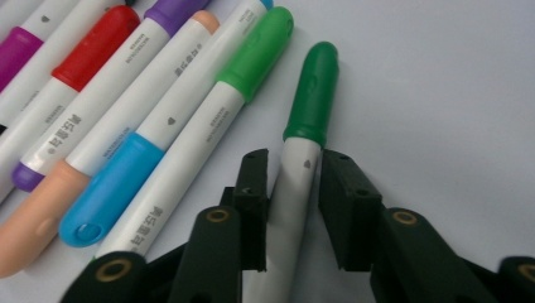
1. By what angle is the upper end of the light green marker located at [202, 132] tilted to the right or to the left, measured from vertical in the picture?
Right by 35°.
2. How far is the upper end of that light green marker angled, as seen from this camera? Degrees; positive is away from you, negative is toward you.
10
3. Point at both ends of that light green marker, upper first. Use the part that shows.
[287, 10] and [112, 264]
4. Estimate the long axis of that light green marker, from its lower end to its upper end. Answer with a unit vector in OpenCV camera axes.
[0.52, -0.83, 0.20]
